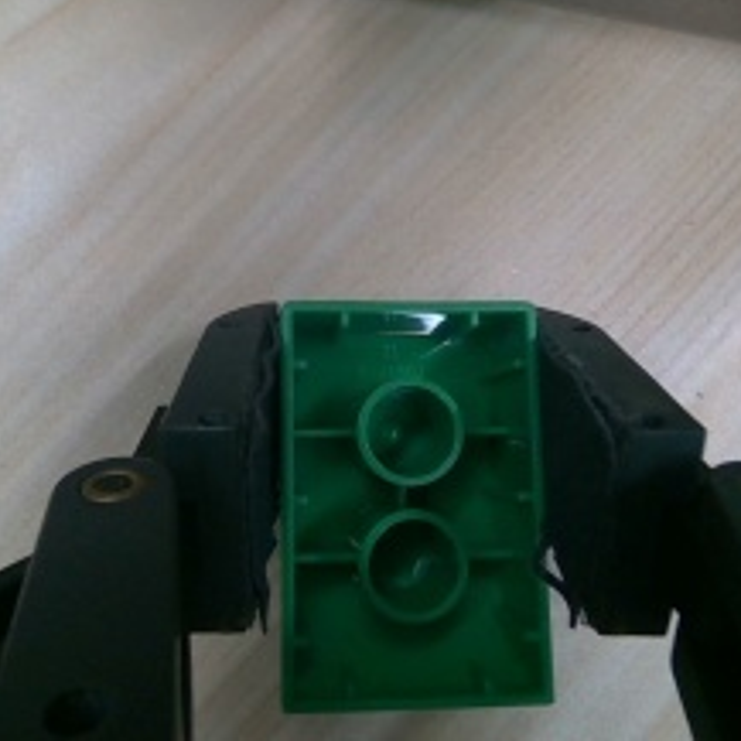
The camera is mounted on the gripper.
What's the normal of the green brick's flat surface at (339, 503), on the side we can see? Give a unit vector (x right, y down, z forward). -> (0.11, -0.17, -0.98)
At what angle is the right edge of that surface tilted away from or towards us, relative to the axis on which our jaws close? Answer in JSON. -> {"direction": "away", "degrees": 4}
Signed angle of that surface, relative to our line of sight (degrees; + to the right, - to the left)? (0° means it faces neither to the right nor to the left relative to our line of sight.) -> 4
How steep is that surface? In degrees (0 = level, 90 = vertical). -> 4 degrees
